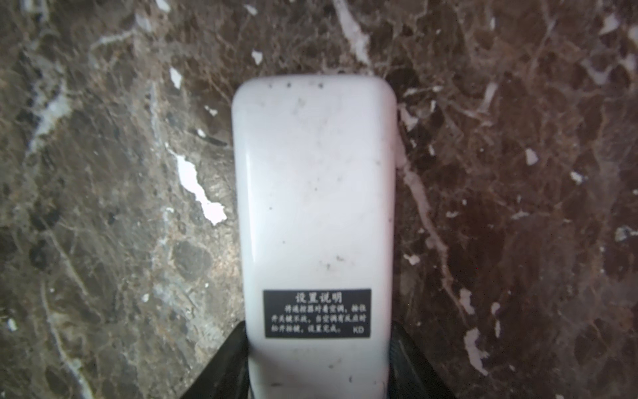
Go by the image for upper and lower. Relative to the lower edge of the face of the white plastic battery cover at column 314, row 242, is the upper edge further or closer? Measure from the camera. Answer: Closer.
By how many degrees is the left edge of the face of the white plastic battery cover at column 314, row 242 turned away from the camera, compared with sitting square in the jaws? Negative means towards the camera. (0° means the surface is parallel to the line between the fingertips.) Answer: 1
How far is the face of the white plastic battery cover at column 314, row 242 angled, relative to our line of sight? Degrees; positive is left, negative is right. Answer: 1
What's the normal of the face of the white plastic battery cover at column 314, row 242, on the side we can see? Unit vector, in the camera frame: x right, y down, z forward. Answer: [0.00, 0.09, -1.00]
